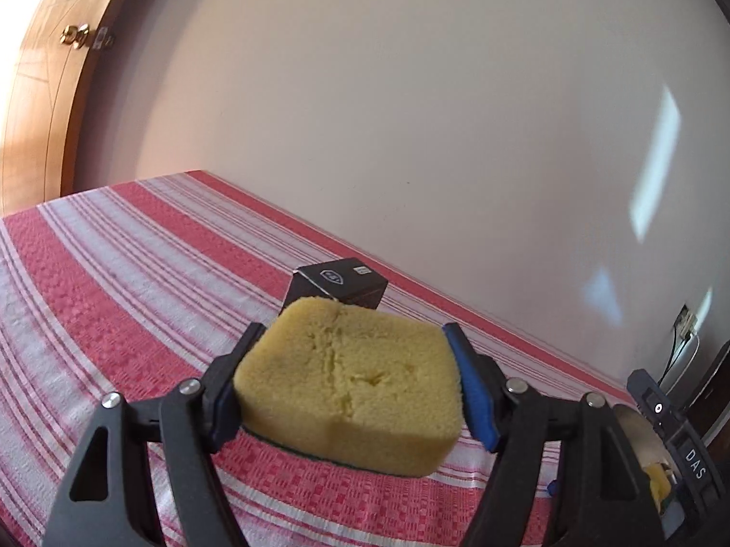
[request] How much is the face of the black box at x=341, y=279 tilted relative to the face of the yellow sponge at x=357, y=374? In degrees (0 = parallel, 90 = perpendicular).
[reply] 19°
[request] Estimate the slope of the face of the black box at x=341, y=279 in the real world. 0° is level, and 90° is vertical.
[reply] 1°
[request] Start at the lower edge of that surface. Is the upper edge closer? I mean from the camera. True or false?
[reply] false
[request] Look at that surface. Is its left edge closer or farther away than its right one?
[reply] closer
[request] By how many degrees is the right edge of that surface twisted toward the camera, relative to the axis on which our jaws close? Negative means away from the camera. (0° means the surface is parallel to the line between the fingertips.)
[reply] -25
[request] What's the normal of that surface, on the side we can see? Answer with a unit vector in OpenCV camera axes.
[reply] x=0.44, y=-0.80, z=-0.40
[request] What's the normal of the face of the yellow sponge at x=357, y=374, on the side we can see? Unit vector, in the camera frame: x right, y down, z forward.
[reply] x=0.14, y=-0.83, z=-0.54
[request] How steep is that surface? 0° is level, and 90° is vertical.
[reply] 19°
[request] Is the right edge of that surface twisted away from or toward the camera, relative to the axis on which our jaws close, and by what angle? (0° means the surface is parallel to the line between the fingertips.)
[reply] 6° away
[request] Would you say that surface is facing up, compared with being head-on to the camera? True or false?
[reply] true
